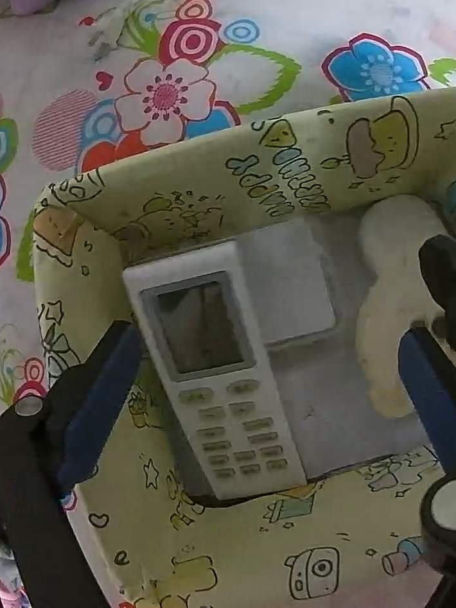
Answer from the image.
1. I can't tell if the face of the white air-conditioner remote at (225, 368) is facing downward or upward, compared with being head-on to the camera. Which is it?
Down
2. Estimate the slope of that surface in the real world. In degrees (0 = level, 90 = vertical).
25 degrees
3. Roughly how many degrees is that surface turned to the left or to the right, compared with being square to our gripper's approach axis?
Right by 1 degree
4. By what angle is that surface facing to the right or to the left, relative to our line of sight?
Left by 4 degrees
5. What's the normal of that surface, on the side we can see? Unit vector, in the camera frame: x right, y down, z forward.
x=-0.06, y=0.31, z=-0.95
